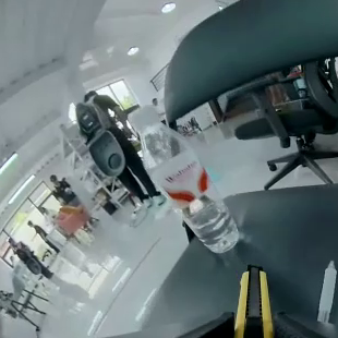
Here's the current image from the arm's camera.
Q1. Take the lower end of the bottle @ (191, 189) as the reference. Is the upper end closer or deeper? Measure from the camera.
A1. closer

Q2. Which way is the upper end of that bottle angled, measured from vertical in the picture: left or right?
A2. left

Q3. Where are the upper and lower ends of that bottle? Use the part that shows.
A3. (147, 123) and (232, 247)

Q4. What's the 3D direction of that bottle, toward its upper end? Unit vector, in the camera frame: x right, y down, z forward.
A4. (-0.56, -0.81, -0.14)

